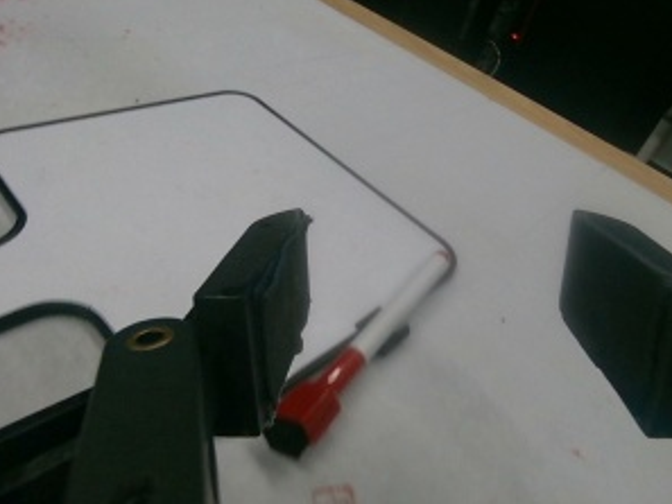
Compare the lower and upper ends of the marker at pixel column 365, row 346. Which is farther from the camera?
Upper

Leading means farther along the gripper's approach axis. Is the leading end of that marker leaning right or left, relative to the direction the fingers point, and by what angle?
30 degrees right

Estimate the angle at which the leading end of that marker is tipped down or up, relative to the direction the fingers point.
12 degrees up

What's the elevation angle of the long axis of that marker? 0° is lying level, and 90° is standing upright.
2 degrees

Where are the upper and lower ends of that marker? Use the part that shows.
column 447, row 252 and column 274, row 449

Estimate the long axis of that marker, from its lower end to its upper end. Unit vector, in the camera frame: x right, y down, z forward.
[0.57, -0.46, 0.68]

